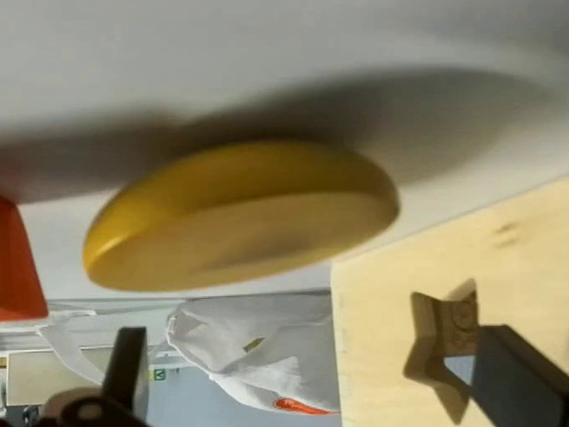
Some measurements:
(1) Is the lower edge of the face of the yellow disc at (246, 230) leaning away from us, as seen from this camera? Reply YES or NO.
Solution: YES
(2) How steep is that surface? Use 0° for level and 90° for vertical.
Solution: 7 degrees
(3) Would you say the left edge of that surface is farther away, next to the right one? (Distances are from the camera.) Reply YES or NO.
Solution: NO
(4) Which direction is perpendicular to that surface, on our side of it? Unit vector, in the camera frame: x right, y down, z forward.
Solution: (0.19, 0.93, -0.32)
